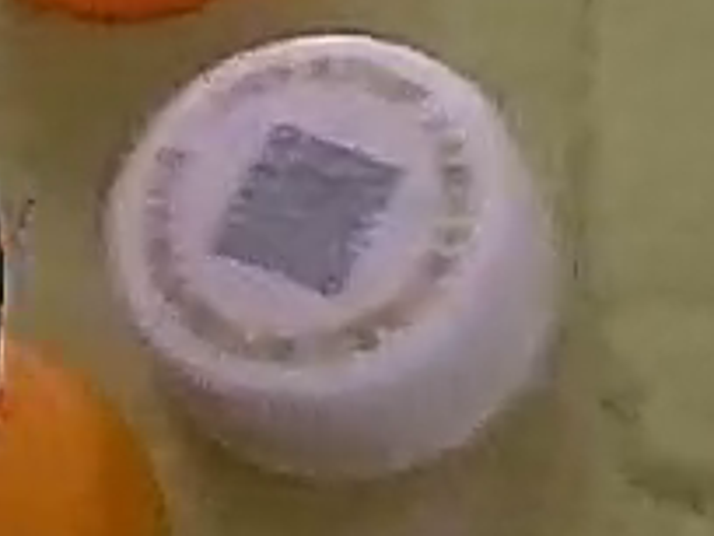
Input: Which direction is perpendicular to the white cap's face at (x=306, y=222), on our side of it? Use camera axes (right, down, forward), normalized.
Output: x=-0.26, y=-0.39, z=-0.88
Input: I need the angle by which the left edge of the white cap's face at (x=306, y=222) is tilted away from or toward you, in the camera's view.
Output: 18° away
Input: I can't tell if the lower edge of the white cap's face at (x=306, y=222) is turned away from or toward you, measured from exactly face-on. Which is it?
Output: toward
